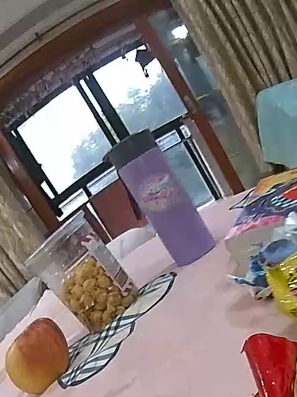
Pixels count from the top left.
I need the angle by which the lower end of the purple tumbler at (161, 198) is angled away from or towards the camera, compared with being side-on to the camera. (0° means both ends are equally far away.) Away from the camera by 3°.
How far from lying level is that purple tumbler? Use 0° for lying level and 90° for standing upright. 88°.
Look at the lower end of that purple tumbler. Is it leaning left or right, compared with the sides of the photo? Right.
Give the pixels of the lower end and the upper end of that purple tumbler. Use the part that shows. (199, 259) and (123, 139)
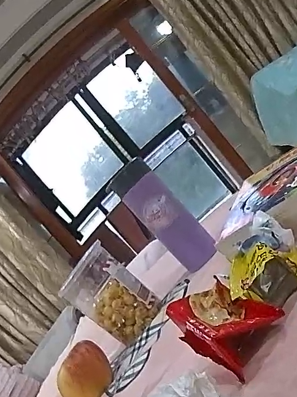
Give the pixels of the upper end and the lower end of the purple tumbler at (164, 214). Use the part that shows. (122, 168) and (206, 261)
